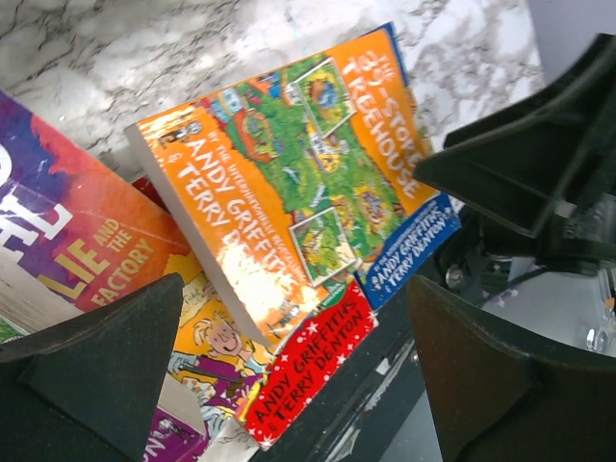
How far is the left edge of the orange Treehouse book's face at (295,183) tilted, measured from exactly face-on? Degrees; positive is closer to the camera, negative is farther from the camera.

37

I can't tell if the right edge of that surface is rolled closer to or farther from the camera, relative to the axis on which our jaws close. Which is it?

Farther.

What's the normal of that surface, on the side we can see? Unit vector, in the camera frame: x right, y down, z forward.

(0.62, -0.04, -0.78)

